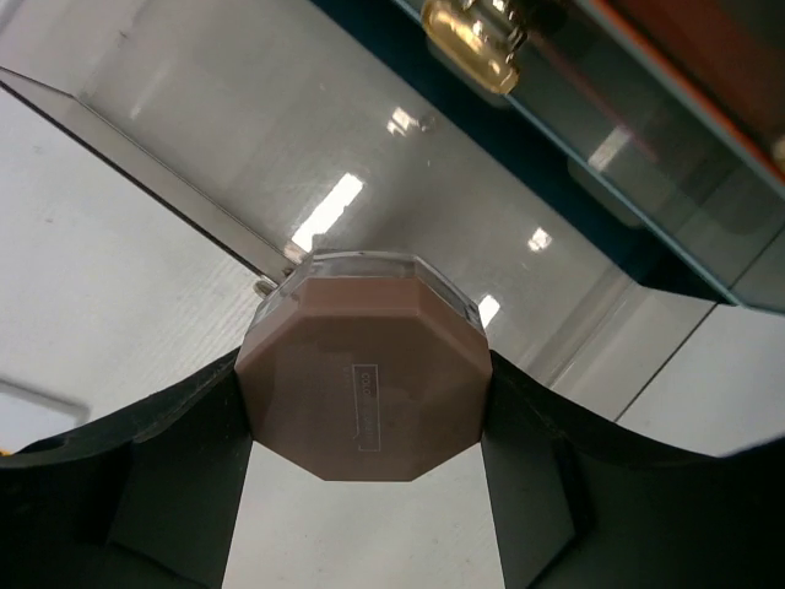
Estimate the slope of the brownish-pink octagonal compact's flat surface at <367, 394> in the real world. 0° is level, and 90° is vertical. 25°
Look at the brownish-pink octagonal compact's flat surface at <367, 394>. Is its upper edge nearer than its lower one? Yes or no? Yes
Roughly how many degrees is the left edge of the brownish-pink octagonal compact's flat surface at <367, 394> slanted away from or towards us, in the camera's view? 3° away from us
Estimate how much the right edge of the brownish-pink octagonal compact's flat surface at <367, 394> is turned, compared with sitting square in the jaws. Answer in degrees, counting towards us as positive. 0
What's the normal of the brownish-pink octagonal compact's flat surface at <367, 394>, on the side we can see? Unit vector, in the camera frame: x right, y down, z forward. [0.00, 0.53, -0.85]
